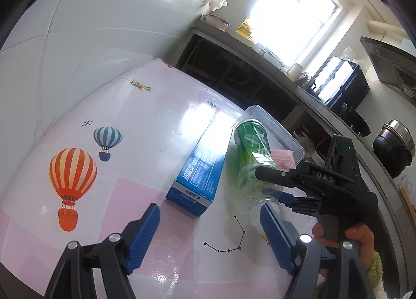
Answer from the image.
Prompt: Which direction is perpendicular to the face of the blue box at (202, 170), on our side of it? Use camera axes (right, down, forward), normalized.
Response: (0.48, -0.71, -0.52)

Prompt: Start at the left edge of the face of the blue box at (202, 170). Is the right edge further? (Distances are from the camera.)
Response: yes

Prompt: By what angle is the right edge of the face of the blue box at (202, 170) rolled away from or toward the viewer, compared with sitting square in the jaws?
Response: 28 degrees away

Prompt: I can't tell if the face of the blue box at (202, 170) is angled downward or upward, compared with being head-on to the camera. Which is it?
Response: up

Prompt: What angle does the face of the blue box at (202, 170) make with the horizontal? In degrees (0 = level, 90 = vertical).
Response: 2 degrees

